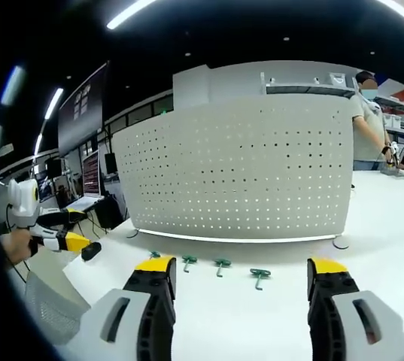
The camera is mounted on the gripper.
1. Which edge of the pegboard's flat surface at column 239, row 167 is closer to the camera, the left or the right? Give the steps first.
Normal (right, down, forward): (-0.39, 0.27, -0.88)
Result: right
